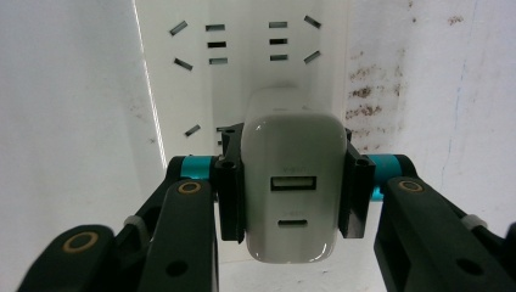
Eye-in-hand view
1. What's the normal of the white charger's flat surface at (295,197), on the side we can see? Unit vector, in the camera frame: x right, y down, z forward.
(0.06, 0.29, -0.95)
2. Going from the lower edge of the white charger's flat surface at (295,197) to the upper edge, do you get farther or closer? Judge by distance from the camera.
closer
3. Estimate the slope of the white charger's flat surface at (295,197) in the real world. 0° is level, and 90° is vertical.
4°
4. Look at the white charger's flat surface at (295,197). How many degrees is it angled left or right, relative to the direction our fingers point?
right by 3°
